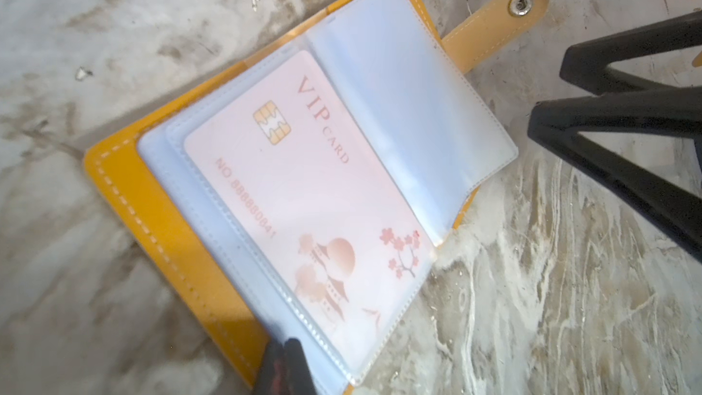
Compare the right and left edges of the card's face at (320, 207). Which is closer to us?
The left edge.

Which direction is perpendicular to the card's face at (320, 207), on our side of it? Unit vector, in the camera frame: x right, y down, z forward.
(0.63, -0.11, -0.77)

